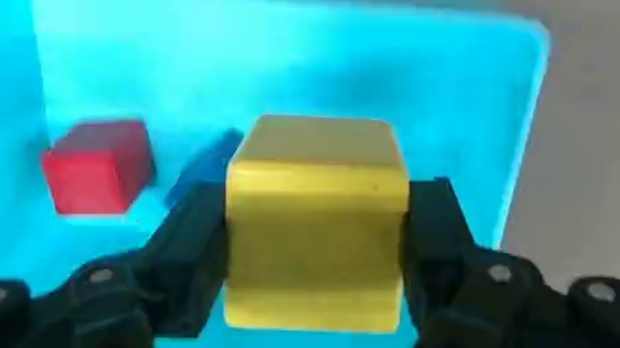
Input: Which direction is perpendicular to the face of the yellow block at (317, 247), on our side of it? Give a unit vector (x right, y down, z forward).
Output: [-0.09, 0.40, -0.91]
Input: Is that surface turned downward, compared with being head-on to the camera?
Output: Yep
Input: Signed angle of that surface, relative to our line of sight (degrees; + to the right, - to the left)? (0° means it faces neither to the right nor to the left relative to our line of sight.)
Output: -5
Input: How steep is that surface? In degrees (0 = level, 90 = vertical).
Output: 10 degrees
